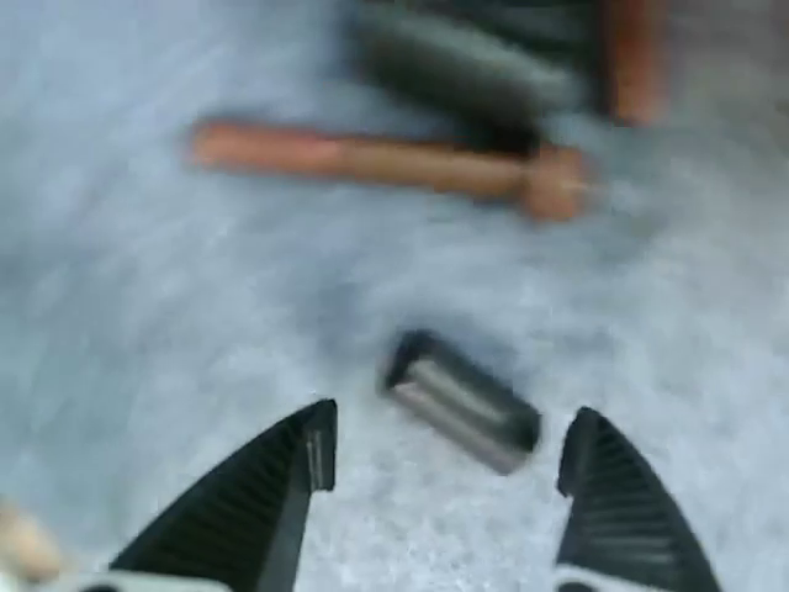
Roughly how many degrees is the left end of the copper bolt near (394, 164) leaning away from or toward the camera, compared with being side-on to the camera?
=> away by 7°
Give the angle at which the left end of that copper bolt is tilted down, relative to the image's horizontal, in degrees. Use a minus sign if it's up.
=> -7
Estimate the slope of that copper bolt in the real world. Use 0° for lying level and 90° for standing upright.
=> 6°
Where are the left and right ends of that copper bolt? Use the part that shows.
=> (191, 137) and (589, 189)
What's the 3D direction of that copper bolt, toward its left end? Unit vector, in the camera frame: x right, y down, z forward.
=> x=-0.99, y=-0.14, z=0.08
